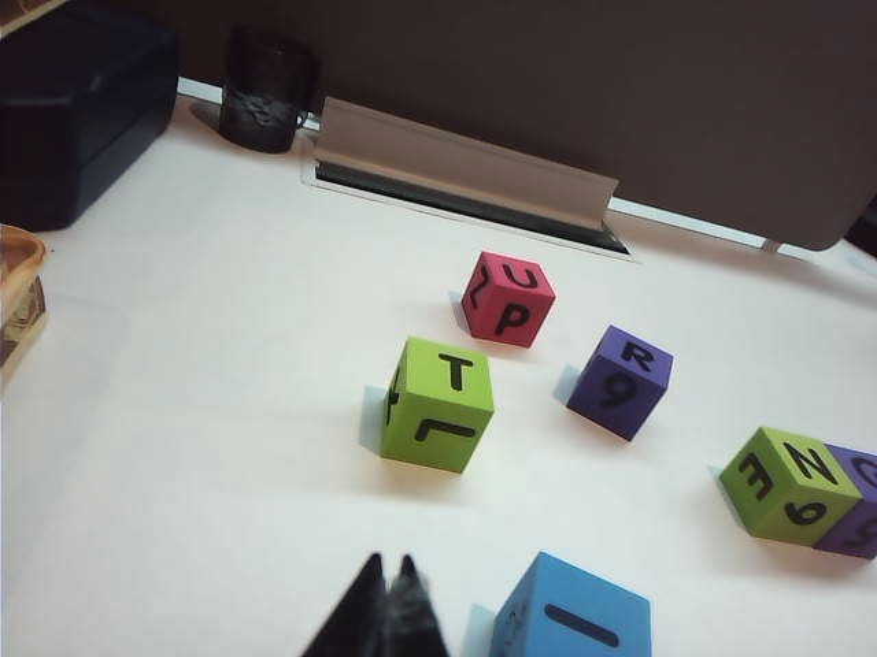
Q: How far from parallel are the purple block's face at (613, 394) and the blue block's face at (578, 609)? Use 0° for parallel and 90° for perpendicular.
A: 90°
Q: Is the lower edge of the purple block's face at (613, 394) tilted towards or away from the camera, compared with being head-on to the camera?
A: Away
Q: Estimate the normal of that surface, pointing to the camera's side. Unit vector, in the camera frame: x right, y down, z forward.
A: (-0.39, 0.39, -0.83)
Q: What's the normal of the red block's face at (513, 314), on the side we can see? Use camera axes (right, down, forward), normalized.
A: (0.13, 0.57, -0.81)
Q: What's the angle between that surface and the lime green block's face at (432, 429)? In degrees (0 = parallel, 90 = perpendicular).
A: 6°
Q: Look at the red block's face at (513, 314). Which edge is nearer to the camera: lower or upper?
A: Upper
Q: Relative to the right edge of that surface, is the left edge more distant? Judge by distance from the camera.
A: No
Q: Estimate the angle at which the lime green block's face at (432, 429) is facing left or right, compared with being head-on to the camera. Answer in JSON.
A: {"direction": "right", "degrees": 2}
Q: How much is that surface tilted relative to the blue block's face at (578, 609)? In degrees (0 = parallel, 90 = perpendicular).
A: 89°
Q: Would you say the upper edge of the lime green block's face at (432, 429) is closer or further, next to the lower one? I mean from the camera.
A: Closer
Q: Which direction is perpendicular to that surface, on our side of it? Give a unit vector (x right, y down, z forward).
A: (0.03, 0.57, -0.82)
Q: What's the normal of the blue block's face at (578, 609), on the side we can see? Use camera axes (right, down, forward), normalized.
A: (0.31, -0.80, -0.52)
